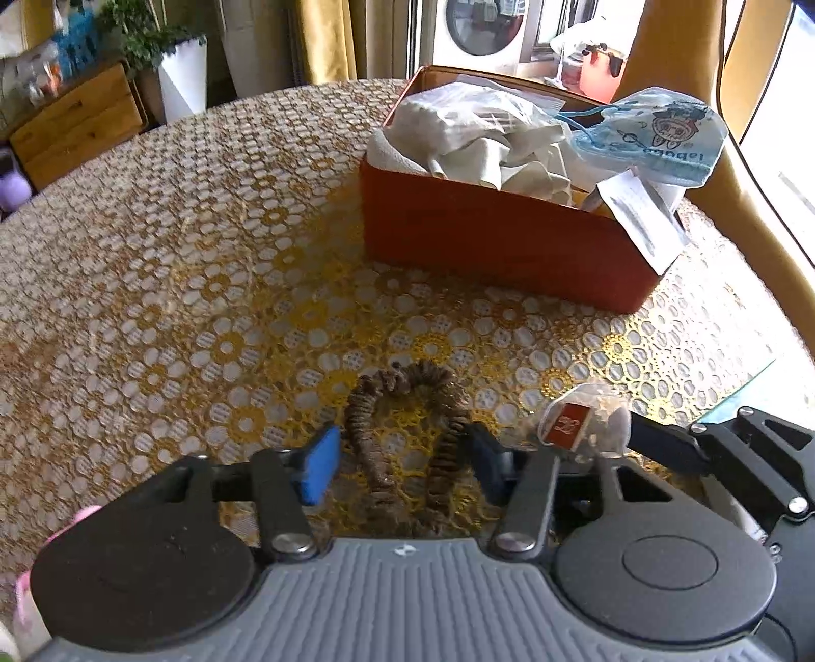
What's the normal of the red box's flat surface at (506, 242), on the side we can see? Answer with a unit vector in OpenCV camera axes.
x=-0.22, y=0.82, z=-0.53
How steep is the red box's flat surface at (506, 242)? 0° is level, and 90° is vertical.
90°
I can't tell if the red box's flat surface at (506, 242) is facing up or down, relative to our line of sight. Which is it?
down
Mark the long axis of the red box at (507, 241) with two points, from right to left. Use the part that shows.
(658, 284) and (350, 211)
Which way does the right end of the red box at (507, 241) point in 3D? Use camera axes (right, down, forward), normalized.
x=0.97, y=0.21, z=-0.08
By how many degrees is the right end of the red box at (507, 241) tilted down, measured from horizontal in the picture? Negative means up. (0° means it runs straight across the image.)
13
